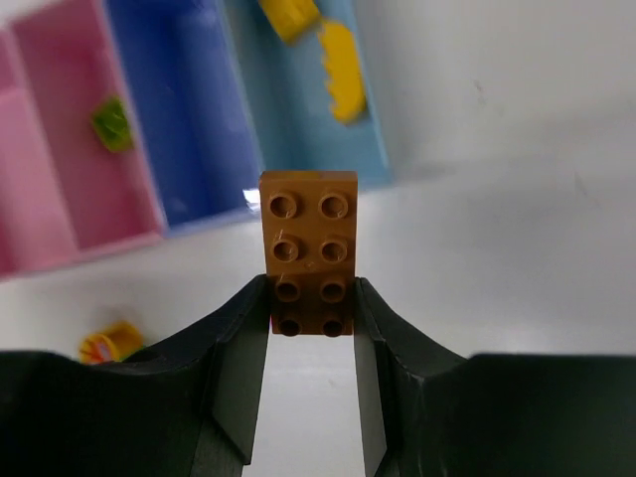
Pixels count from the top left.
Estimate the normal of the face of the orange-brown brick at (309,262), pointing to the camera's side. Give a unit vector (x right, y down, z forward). [-0.01, 0.41, -0.91]
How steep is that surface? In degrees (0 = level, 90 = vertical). 20 deg.
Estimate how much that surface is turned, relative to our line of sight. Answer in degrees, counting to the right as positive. -2
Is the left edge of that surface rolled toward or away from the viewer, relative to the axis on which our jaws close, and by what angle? 1 deg toward the viewer.
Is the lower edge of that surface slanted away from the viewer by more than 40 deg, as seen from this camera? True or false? False.
